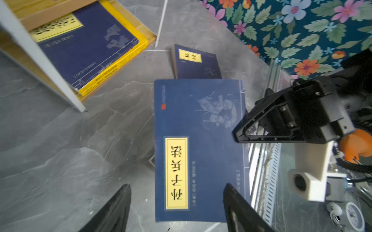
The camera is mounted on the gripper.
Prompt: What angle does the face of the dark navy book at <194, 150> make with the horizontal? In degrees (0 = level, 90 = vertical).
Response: 24°

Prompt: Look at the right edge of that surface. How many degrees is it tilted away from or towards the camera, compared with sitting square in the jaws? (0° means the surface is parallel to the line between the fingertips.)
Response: away from the camera by 2°

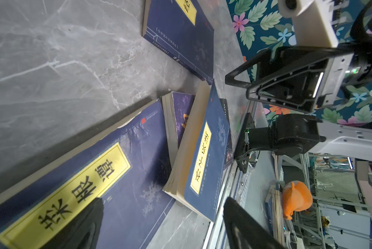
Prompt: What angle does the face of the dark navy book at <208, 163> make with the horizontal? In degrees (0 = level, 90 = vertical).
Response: 8°

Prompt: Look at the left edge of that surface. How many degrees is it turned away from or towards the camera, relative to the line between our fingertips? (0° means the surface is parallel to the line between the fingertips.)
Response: towards the camera by 49°

